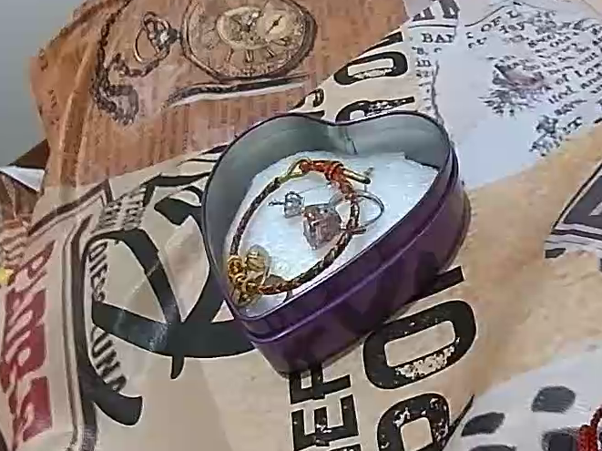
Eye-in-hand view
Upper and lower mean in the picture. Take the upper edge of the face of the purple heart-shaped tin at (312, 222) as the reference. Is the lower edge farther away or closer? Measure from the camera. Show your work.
Normal (right, down, forward): [-0.36, -0.71, -0.60]
Result: Closer
